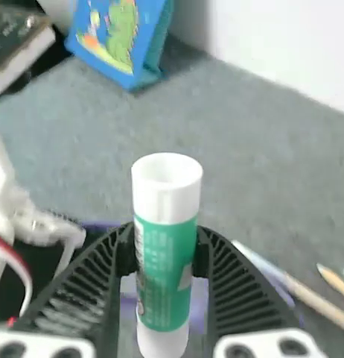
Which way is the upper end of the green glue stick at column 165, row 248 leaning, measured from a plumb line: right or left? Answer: Right.
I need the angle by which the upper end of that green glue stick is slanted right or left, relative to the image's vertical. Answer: Right by 2°.
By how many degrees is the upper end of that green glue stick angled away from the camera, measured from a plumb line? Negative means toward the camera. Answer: 18
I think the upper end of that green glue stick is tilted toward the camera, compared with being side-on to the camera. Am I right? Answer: Yep.
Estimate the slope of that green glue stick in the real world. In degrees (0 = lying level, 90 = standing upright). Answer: 67°.
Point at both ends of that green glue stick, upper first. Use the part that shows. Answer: column 168, row 153 and column 162, row 357
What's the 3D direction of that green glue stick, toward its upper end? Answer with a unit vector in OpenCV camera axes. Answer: (0.03, -0.89, -0.46)
